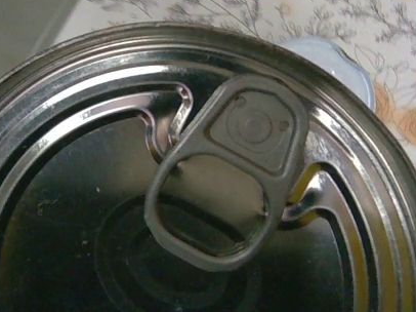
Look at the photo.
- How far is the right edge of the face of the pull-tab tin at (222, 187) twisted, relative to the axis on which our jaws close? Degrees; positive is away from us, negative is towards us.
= -8
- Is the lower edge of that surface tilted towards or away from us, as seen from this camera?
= Away from us.
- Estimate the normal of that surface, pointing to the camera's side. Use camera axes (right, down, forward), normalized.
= [-0.02, 0.18, -0.98]
